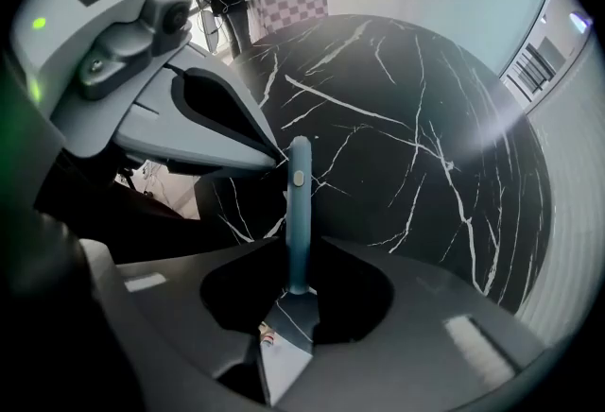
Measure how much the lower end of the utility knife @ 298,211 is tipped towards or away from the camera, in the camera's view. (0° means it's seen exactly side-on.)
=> 3 degrees away from the camera
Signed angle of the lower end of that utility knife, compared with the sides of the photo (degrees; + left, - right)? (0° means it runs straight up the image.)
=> 1
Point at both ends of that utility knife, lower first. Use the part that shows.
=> 297,294 and 300,136
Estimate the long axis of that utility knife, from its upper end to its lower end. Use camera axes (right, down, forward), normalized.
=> (-0.02, 1.00, 0.00)
